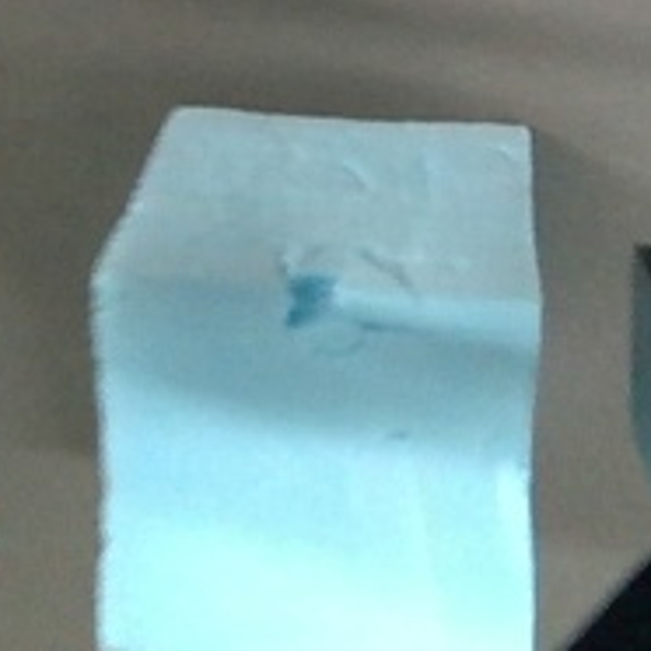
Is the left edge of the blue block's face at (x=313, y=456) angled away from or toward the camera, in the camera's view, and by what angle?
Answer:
Away by 5°.
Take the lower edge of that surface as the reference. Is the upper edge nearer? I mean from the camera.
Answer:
Yes.
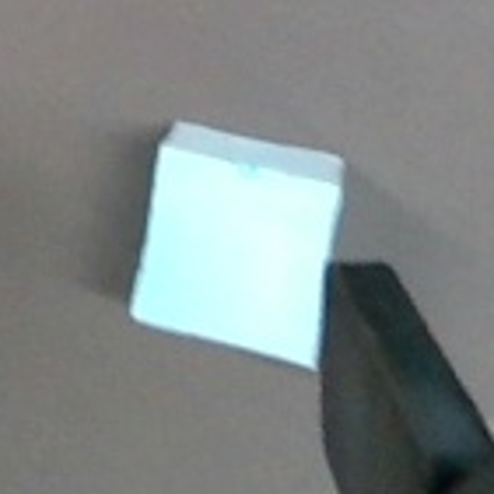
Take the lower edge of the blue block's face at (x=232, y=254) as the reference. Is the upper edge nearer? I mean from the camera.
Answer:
Yes.
